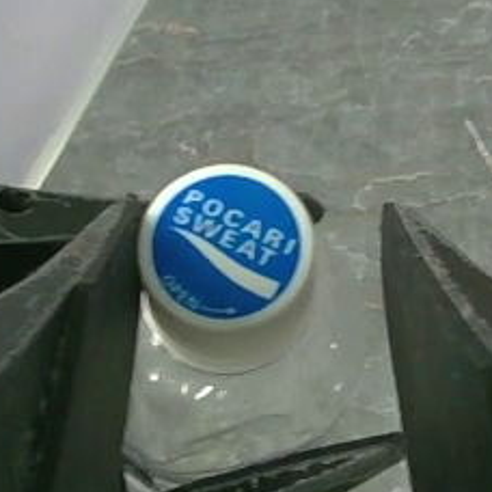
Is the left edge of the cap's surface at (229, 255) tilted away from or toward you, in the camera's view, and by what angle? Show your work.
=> Normal (right, down, forward): [0.01, -0.30, -0.95]
Result: 0 degrees
